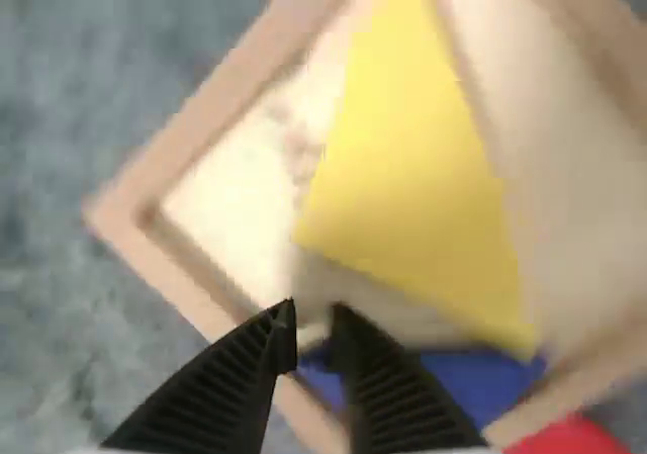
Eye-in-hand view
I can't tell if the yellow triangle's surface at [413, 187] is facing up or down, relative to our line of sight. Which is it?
down
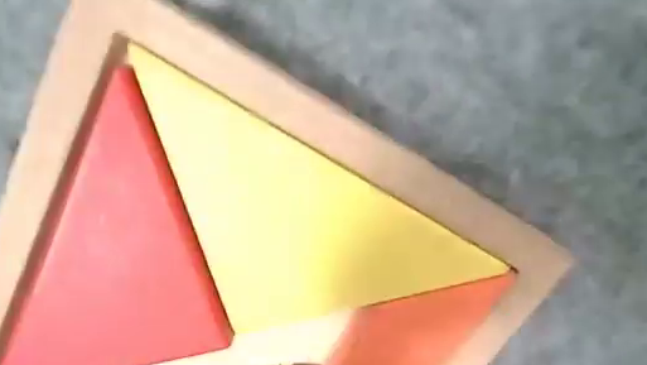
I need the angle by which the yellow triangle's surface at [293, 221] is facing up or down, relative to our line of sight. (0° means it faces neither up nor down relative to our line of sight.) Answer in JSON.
{"direction": "down", "degrees": 18}
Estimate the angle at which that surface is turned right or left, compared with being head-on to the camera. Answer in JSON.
{"direction": "left", "degrees": 7}
